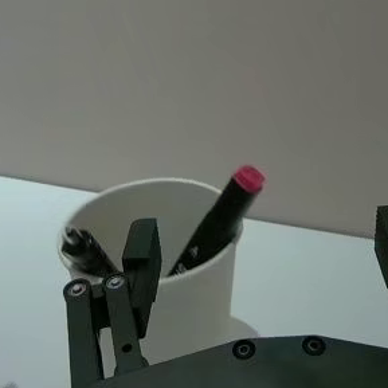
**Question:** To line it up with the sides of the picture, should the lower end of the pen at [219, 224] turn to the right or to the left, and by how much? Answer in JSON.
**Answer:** {"turn": "right", "degrees": 37}

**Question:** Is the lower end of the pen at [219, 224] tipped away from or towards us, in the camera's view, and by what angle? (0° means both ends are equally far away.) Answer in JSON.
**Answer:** {"direction": "away", "degrees": 37}

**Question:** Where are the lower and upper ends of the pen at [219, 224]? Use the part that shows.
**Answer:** [177, 280] and [258, 170]

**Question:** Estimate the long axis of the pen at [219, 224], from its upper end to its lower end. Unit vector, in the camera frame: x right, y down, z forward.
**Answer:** x=-0.46, y=0.67, z=0.58

